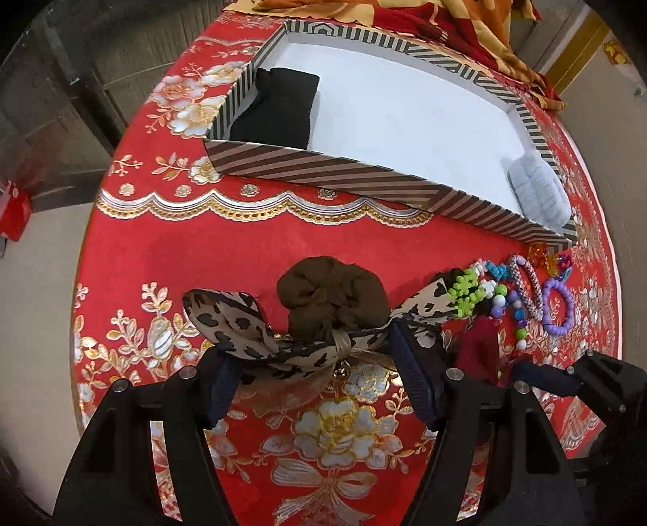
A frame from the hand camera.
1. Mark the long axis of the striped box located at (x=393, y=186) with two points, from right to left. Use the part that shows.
(x=570, y=254) and (x=202, y=156)
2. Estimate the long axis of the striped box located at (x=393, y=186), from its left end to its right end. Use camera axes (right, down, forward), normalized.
x=0.98, y=0.17, z=0.09
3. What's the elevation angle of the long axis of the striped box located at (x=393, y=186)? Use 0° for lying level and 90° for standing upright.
1°
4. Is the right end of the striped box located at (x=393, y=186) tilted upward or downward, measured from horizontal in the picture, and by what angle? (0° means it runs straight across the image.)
downward by 15°
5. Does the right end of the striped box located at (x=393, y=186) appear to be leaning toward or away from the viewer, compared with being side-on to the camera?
away from the viewer
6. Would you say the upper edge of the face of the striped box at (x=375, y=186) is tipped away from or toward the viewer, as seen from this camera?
toward the viewer
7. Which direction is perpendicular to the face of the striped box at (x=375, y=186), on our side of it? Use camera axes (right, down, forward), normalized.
x=-0.15, y=0.96, z=-0.23
